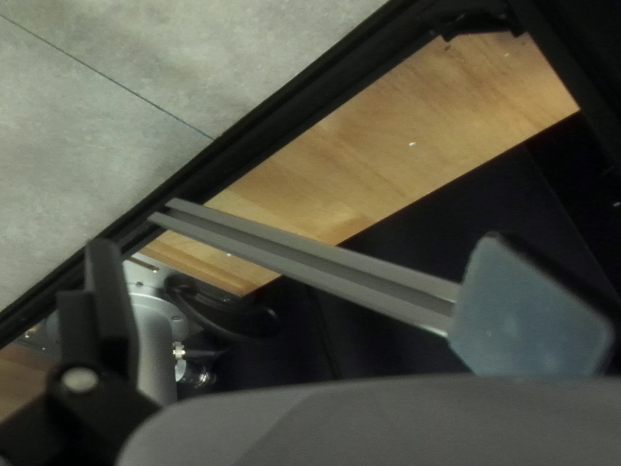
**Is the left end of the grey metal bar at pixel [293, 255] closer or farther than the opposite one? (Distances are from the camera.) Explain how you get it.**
Ends: left [154, 206]; right [456, 312]
Axis, right to left (right, down, forward): [-0.73, -0.24, 0.64]
Result: farther

